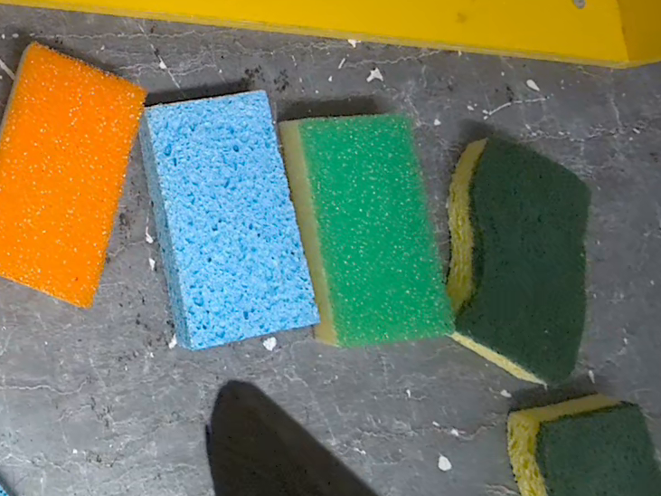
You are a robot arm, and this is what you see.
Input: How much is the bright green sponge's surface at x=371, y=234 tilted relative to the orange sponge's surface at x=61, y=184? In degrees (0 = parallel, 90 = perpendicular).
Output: 0°
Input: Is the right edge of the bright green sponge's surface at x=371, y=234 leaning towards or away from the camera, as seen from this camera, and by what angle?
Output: 41° away from the camera
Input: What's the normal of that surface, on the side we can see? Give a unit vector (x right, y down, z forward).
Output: [0.62, -0.01, -0.78]
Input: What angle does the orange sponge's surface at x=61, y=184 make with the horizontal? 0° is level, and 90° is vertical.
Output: 1°
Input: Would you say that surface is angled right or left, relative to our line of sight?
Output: right
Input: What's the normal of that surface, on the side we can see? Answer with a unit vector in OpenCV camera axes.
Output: [0.62, -0.02, -0.78]
